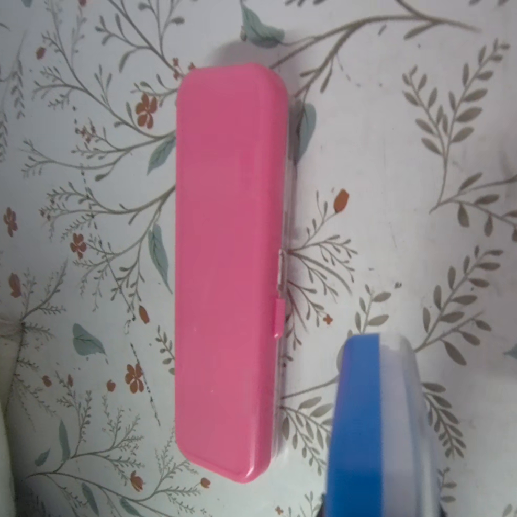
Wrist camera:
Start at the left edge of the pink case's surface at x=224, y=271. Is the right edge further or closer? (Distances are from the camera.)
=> closer
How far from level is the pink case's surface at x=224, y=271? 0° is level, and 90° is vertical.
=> 1°
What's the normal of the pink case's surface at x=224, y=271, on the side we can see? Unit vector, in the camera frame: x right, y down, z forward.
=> x=-0.65, y=0.00, z=-0.76
